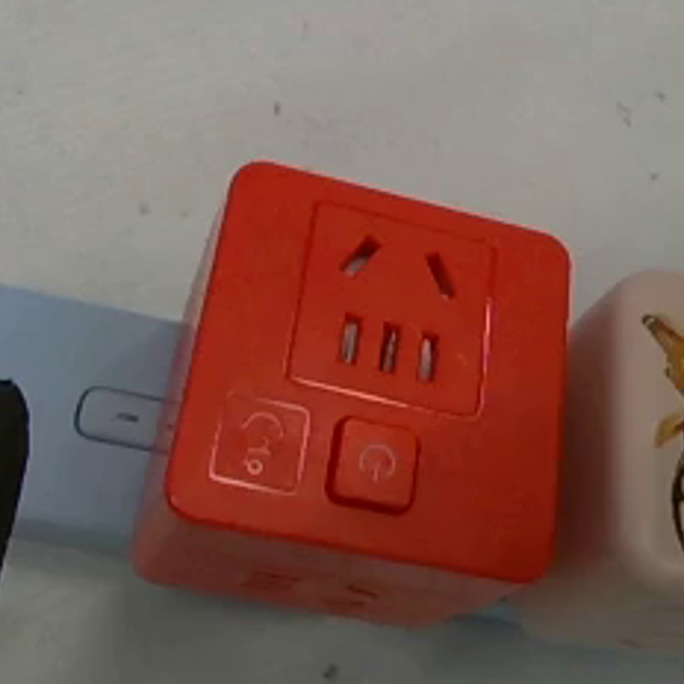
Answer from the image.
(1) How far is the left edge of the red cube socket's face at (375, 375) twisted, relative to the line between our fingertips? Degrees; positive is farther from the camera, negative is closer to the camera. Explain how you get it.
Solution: Normal (right, down, forward): (0.26, -0.29, -0.92)
Line between the fingertips: (1.00, 0.01, -0.05)
Result: -18
